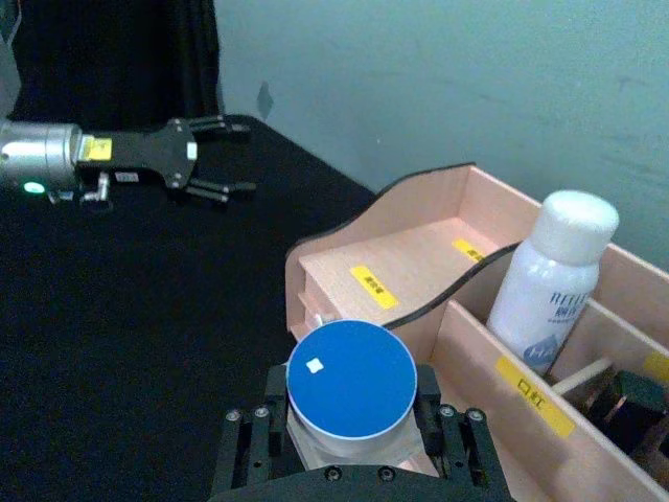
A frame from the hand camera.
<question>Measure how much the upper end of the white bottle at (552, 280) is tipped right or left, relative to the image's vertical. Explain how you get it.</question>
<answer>Ends: upper (590, 194); lower (514, 362)
Result: 24° right.</answer>
